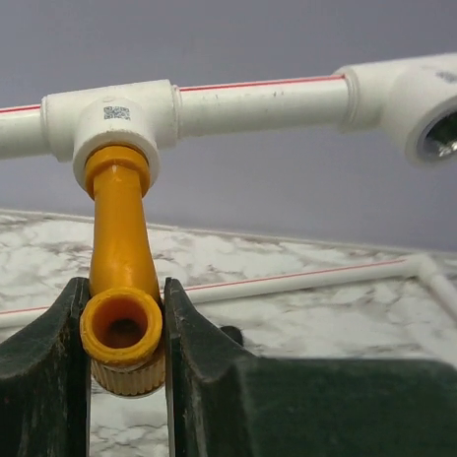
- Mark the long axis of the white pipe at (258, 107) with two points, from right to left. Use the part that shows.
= (348, 99) and (178, 114)
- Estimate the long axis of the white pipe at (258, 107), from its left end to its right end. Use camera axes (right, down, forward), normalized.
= (0.97, -0.10, 0.24)
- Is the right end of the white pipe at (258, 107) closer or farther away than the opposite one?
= Farther away.
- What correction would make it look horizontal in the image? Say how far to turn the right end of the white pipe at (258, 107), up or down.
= Turn it down by 5°.
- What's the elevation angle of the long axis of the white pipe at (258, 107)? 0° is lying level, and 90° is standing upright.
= 0°.
